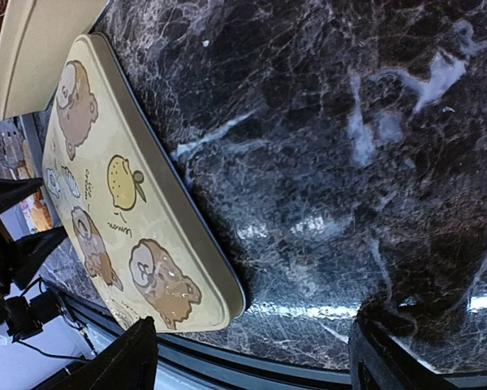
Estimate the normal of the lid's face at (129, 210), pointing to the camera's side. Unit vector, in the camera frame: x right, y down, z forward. (-0.57, 0.30, -0.77)
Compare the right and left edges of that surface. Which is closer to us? the right edge
